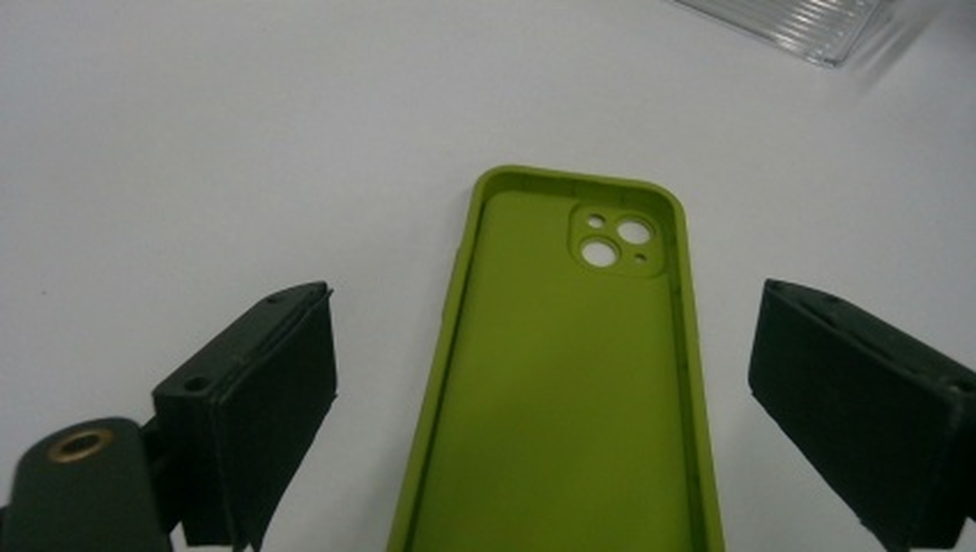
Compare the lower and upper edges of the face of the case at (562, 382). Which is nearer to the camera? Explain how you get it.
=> Normal (right, down, forward): [0.03, -0.59, -0.80]
Result: lower
